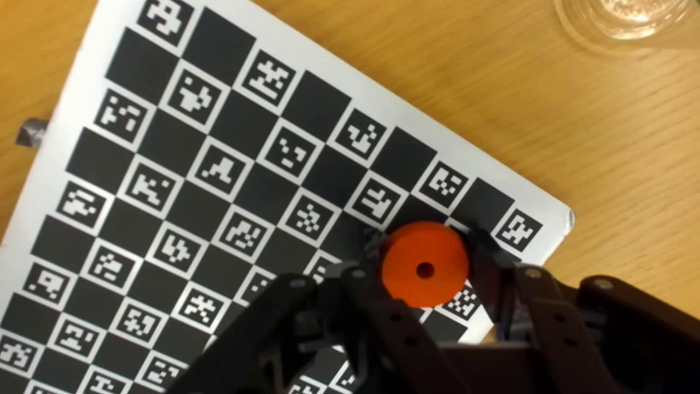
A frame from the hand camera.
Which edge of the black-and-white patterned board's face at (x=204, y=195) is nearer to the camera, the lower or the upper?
The upper edge

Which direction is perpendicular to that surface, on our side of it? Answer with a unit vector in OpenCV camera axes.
[0.05, 0.30, -0.95]

